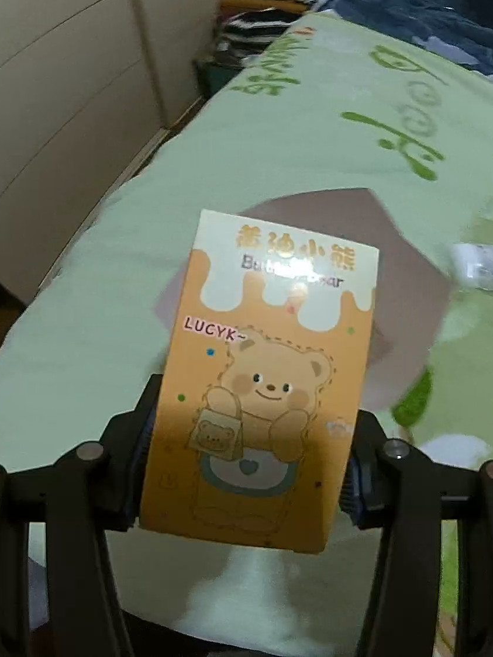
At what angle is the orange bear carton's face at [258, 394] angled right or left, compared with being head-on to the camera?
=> 4° right
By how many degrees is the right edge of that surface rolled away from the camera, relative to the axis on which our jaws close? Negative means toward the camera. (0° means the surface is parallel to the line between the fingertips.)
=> 0
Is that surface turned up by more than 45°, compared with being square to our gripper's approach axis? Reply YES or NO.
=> NO
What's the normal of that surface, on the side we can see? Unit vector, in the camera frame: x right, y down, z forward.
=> x=0.03, y=-0.11, z=-0.99
